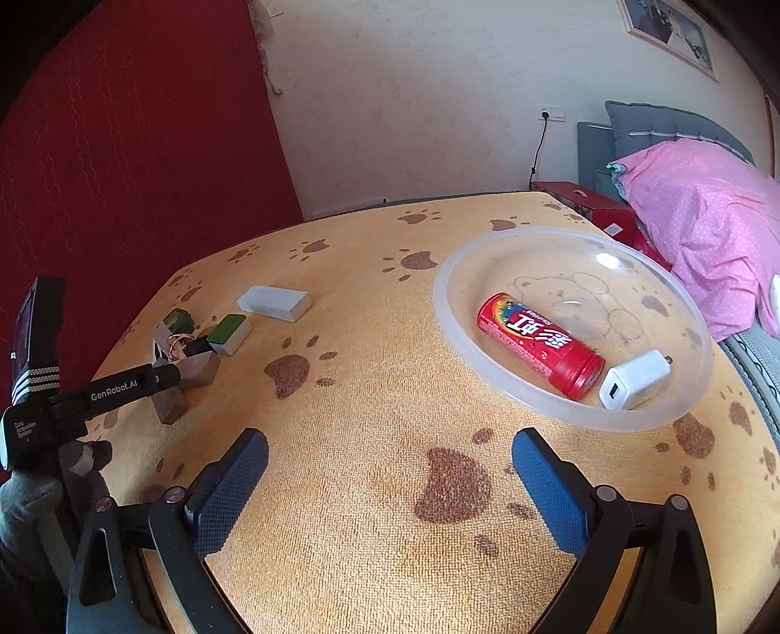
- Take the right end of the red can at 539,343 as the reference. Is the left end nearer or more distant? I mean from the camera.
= more distant
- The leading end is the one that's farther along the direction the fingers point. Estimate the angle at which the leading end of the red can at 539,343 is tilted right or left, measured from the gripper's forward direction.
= left by 32°
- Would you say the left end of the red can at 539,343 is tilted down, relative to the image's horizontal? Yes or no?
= no
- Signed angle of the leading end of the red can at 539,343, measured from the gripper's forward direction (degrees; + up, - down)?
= 24
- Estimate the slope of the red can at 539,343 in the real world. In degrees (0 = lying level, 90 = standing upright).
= 1°
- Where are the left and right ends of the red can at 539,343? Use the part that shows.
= 483,303 and 592,386
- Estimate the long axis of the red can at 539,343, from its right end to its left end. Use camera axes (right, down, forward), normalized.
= x=-0.49, y=-0.48, z=0.73
